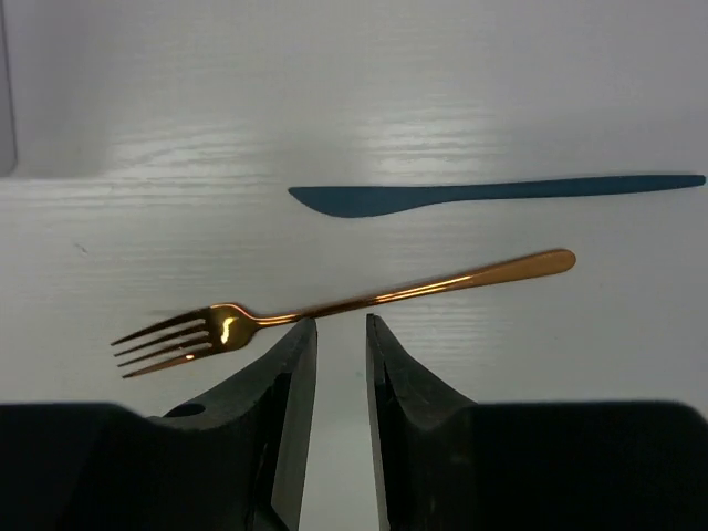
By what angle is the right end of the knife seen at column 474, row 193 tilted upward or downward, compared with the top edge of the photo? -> Upward by 4 degrees.
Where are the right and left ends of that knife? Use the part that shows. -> column 705, row 178 and column 290, row 205
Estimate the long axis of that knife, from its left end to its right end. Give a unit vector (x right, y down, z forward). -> [1.00, -0.07, 0.02]
